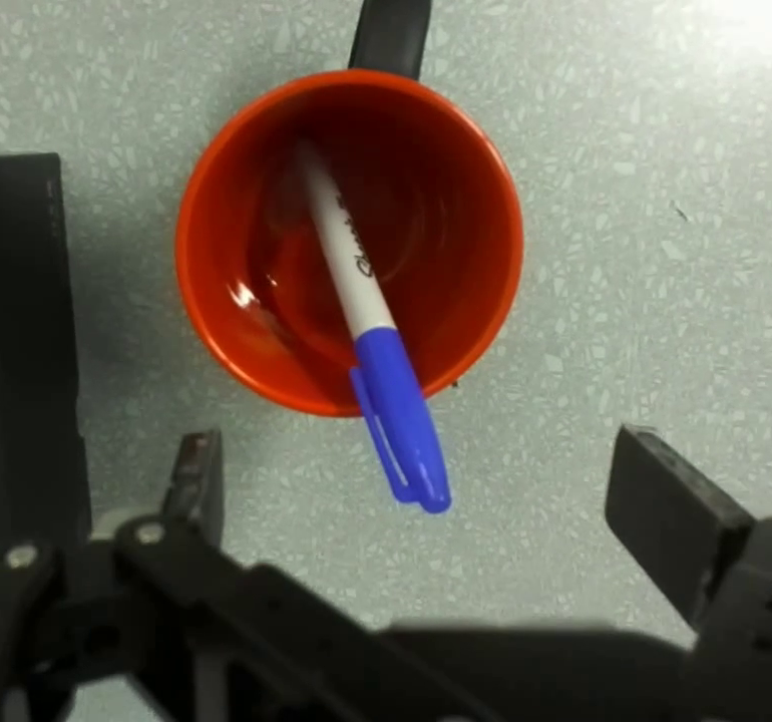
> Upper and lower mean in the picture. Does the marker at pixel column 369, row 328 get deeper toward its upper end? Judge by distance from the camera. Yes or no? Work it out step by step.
Ends: upper column 307, row 140; lower column 431, row 515
Axis, lower to upper (right, down, forward): [-0.26, -0.79, 0.55]
Result: Yes.
